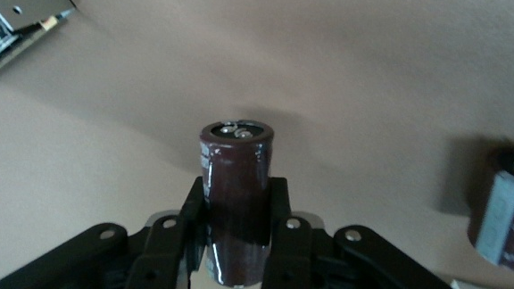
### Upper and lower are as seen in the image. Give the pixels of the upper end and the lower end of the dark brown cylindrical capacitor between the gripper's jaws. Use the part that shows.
(x=236, y=120) and (x=238, y=286)

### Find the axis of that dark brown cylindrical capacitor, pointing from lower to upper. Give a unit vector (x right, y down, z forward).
x=0.00, y=-0.94, z=-0.34

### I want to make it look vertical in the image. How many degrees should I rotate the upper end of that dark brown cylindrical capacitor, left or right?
Turn it right by 1 degree

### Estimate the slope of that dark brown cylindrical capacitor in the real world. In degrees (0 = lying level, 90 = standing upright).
15 degrees

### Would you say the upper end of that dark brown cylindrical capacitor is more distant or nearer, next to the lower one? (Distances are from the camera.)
Nearer

